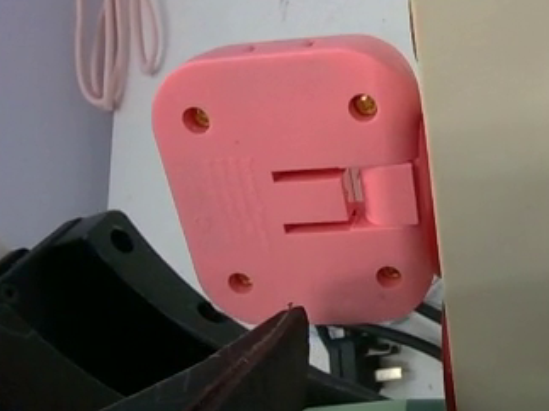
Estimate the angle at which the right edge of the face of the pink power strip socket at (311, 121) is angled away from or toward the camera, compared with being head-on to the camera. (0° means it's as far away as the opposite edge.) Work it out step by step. Normal (right, down, forward): (-0.31, 0.39, -0.87)
Result: 16° toward the camera
